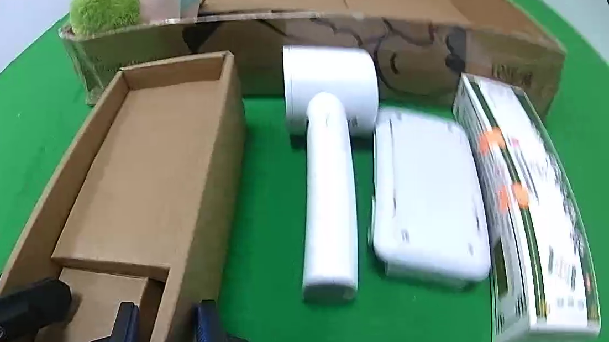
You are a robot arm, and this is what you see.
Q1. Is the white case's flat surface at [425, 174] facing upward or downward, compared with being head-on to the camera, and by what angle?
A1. up by 43 degrees

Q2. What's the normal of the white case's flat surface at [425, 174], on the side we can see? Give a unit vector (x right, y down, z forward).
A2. x=0.00, y=-0.66, z=-0.75

